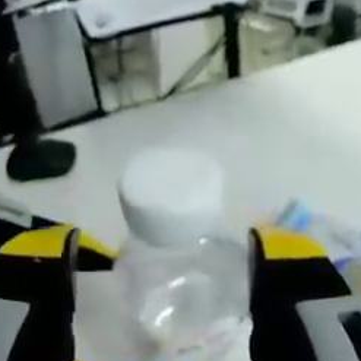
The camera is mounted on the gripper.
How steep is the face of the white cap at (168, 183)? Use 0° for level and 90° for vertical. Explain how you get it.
Normal (right, down, forward): [-0.05, -0.67, -0.74]
Up: [-0.07, -0.74, -0.67]
Result: 5 deg

